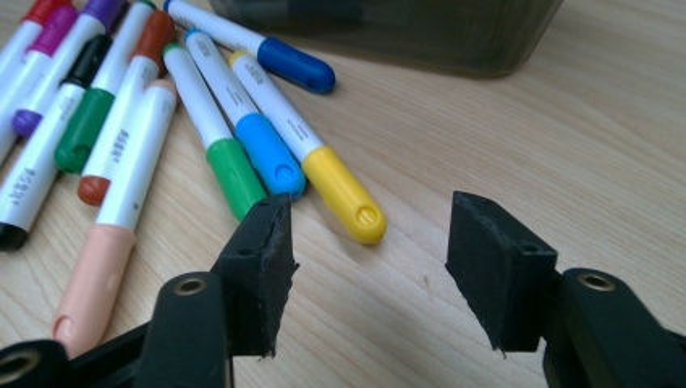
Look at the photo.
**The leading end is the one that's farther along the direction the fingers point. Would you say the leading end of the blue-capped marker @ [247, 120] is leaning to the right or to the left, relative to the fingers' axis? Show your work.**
Ends: upper [190, 30]; lower [296, 198]
Axis, lower to upper (right, down, forward): x=-0.52, y=-0.72, z=0.45
Fingers: x=-0.01, y=-0.31, z=0.95
Result: Left

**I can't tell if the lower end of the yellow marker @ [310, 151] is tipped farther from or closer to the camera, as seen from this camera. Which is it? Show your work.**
Ends: lower [379, 240]; upper [234, 53]
Axis, upper to lower (right, down, forward): x=0.55, y=0.71, z=-0.44
Result: Closer

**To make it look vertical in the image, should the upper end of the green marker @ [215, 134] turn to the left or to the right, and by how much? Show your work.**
Ends: upper [169, 44]; lower [254, 212]
Result: Turn it right by 27°

